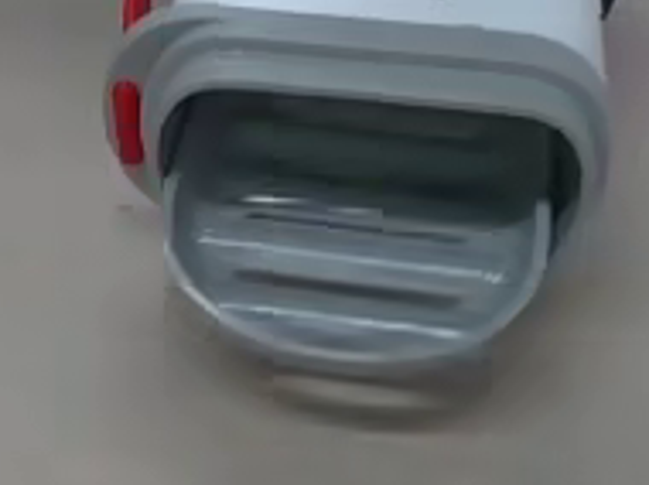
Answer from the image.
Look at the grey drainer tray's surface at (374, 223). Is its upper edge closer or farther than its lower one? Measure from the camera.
Farther

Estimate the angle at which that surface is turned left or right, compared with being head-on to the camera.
Right by 2°

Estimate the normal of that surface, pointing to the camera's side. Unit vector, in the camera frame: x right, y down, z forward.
x=0.01, y=-0.35, z=-0.94

